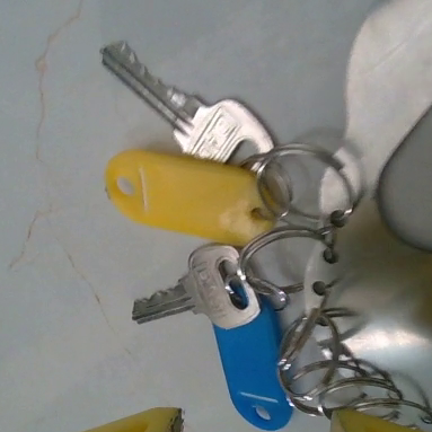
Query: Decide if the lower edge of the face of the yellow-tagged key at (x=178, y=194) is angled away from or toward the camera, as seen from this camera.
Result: away
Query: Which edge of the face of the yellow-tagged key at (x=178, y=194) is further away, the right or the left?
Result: left
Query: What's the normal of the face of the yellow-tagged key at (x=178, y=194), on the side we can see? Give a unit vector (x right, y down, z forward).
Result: (-0.46, 0.19, -0.87)
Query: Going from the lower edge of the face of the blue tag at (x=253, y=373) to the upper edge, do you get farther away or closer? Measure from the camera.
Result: closer
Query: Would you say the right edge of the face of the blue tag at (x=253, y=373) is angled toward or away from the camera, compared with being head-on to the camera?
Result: toward
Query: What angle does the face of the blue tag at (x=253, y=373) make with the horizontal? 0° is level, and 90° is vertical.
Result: 2°
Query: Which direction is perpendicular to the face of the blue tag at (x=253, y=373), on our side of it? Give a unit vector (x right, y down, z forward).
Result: (-0.47, 0.31, -0.83)
